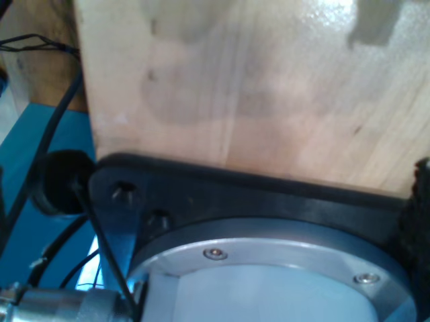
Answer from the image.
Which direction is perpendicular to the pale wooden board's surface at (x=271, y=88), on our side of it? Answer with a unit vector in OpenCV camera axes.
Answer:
(-0.10, 0.71, -0.70)
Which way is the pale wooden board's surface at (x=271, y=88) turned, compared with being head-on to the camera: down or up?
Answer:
Down.
